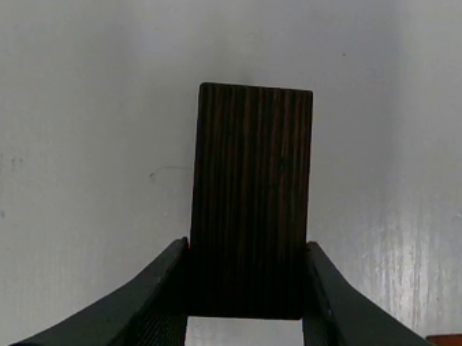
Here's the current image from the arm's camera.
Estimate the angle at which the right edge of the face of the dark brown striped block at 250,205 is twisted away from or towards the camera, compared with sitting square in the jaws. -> Away by 3°
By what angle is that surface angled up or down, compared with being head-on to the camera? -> Up by 1°
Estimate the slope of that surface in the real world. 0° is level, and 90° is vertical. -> 4°
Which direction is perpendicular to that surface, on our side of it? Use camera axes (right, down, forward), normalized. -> (-0.02, -0.08, -1.00)
